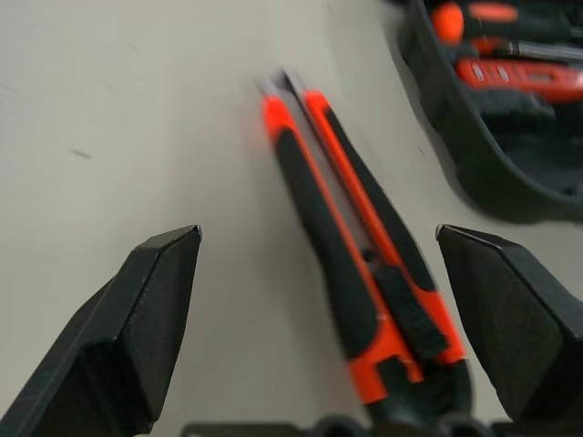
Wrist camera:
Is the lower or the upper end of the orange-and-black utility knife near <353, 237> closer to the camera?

the lower end

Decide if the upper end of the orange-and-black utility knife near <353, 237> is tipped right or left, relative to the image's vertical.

left

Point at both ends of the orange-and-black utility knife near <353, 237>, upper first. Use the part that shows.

<281, 70> and <432, 423>

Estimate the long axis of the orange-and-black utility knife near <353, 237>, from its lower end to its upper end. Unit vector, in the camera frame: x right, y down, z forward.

[-0.29, -0.84, 0.45]

